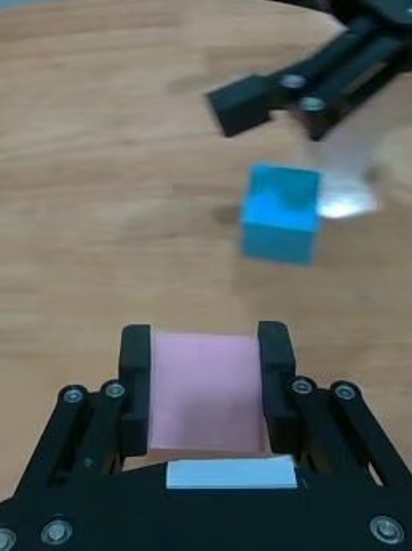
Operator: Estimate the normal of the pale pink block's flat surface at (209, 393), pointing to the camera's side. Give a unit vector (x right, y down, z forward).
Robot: x=0.05, y=-0.39, z=-0.92
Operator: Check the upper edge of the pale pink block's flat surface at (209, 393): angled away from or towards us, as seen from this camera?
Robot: away
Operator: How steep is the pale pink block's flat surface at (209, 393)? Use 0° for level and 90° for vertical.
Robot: 7 degrees
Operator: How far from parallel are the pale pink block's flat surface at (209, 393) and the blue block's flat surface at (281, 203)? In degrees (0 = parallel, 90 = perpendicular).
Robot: 7 degrees
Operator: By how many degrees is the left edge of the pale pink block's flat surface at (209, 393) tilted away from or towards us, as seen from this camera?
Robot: towards by 4 degrees
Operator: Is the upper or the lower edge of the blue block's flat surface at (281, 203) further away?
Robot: upper
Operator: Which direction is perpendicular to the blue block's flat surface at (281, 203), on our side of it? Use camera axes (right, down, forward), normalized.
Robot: x=-0.06, y=-0.42, z=-0.90
